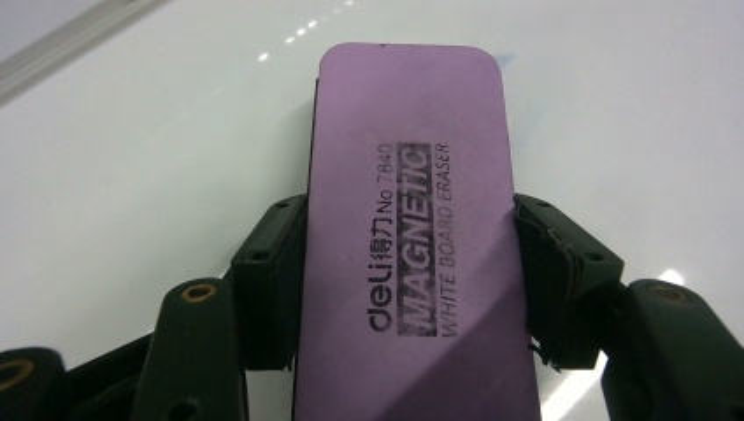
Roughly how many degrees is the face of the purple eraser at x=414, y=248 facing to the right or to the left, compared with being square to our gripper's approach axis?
Right by 2°.
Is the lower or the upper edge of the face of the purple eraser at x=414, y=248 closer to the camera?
Lower.
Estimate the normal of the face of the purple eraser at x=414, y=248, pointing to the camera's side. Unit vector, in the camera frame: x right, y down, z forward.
x=0.02, y=-0.31, z=-0.95
